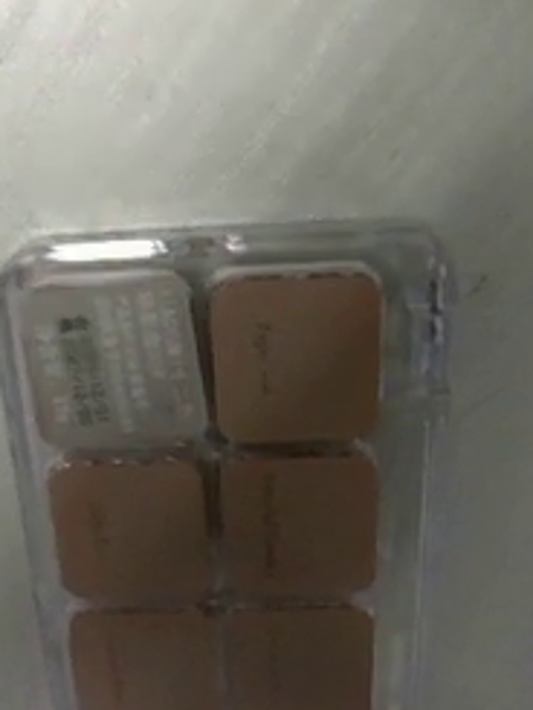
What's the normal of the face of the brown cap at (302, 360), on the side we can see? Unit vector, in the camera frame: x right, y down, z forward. x=-0.04, y=0.37, z=-0.93
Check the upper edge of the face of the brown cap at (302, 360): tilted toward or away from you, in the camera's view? Toward me
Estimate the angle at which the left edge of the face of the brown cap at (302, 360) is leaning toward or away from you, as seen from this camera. 1° away from me
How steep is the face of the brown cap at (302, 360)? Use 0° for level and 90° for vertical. 4°
